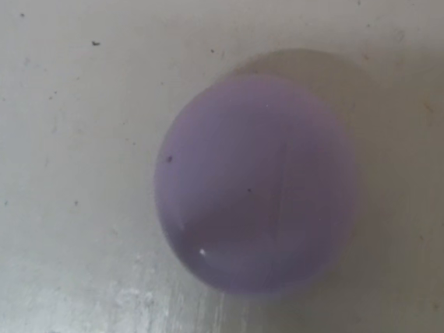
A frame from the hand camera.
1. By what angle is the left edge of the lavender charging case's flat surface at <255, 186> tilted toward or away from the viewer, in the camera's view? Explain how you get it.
Normal (right, down, forward): (-0.19, 0.11, -0.97)
Result: 8 degrees away from the viewer
